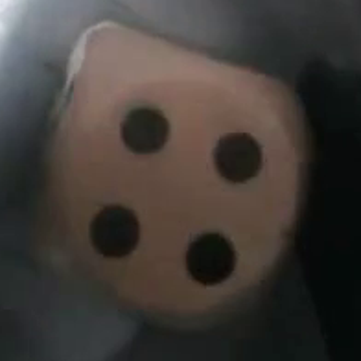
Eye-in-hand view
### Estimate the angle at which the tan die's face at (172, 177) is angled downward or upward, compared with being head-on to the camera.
9° down.

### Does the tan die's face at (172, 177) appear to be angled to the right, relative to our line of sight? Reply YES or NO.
YES

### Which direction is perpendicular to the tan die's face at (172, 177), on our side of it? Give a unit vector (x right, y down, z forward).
[0.18, 0.15, -0.97]

